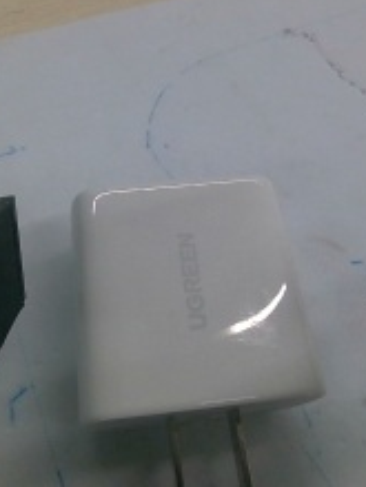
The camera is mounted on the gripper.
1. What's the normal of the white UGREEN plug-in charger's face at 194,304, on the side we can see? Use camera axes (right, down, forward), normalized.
x=0.10, y=-0.42, z=-0.90
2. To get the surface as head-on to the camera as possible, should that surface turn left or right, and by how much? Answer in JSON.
{"turn": "left", "degrees": 7}
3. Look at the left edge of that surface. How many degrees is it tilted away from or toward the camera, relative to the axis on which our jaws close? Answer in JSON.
{"direction": "toward", "degrees": 3}
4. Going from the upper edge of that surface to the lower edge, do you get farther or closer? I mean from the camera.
Closer
